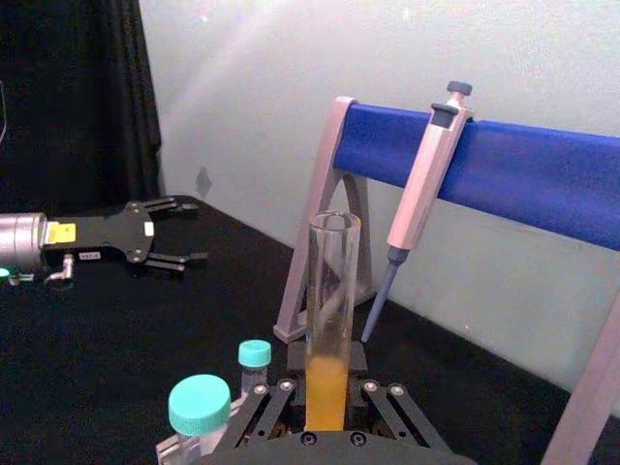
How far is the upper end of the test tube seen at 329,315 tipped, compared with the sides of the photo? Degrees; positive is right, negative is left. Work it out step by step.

Ends: upper 334,211; lower 323,431
Result: 3

